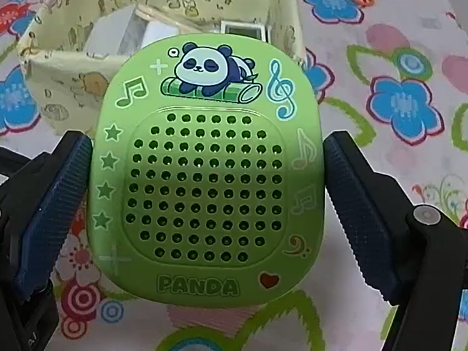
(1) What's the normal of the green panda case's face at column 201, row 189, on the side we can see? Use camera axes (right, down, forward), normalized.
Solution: (0.04, -0.21, -0.98)
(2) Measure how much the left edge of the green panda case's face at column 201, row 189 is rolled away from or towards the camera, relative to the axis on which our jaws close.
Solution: Away by 2°.
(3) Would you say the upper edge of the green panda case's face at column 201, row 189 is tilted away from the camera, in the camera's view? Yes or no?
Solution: Yes.
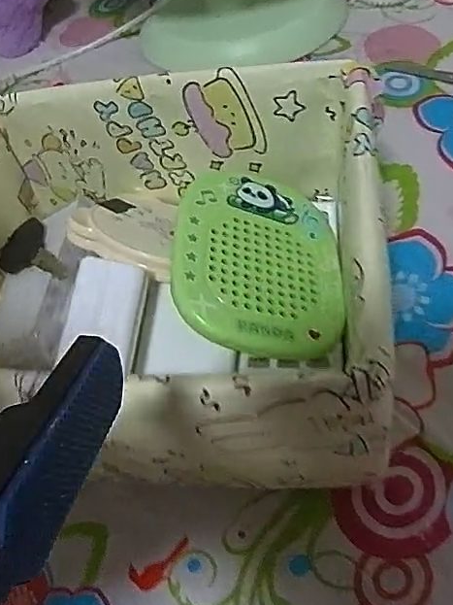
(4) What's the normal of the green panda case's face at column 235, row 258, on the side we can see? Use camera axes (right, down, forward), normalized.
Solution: (0.32, -0.54, -0.78)
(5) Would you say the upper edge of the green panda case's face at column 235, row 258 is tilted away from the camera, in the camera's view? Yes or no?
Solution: Yes.
